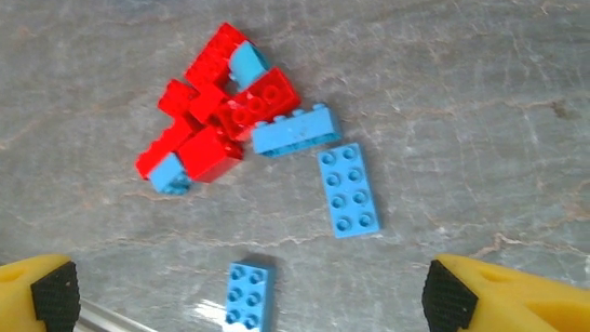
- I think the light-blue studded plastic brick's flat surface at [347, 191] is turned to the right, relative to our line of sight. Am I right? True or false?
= False.
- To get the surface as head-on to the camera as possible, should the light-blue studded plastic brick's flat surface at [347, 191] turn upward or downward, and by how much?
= Turn it 2° downward.
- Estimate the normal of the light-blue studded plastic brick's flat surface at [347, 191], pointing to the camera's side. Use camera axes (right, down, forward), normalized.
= x=-0.32, y=-0.09, z=-0.94
